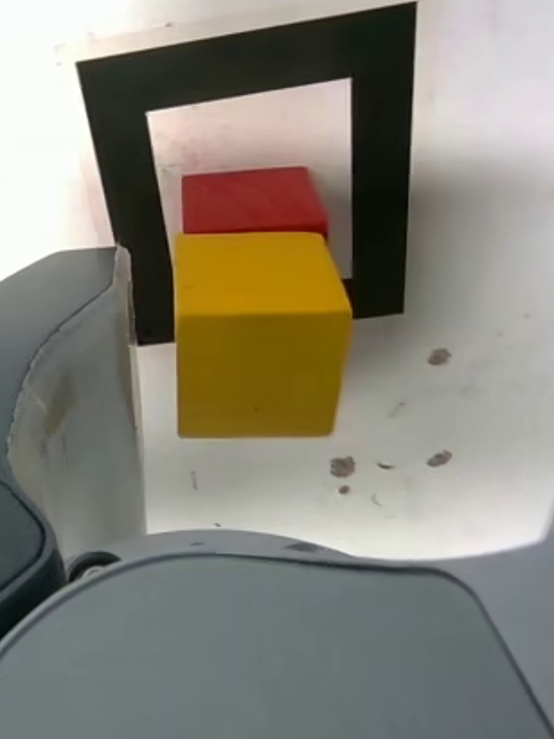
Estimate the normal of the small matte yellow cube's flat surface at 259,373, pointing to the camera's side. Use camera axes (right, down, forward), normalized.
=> (0.13, 0.62, -0.78)
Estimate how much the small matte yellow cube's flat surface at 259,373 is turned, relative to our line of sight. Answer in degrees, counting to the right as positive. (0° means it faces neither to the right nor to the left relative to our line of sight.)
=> 8
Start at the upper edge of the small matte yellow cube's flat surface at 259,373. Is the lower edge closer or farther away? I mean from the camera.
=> farther away
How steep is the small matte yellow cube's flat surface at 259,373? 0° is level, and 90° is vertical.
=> 1°
